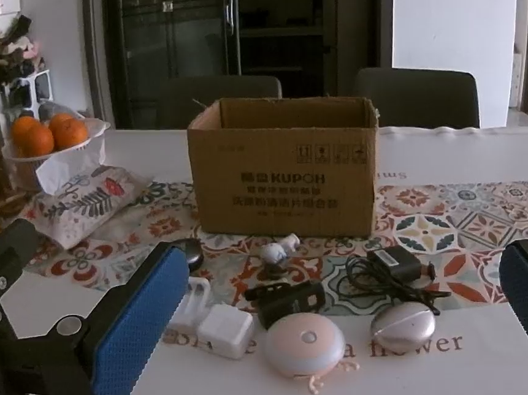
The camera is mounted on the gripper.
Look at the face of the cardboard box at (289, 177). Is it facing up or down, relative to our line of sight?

Down

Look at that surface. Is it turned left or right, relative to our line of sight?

Left

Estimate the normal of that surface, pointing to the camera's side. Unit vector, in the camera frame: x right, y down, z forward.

(-0.22, 0.50, -0.84)

